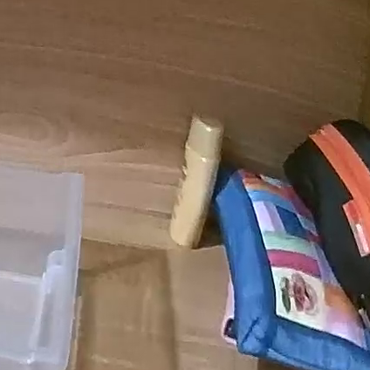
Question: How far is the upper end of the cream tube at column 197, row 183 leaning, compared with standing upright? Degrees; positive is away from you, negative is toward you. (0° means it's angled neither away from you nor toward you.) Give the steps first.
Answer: Ends: upper column 209, row 118; lower column 181, row 248
Axis, lower to upper (right, down, forward): x=0.22, y=-0.88, z=-0.42
Up: x=0.23, y=-0.89, z=-0.40
Result: -1

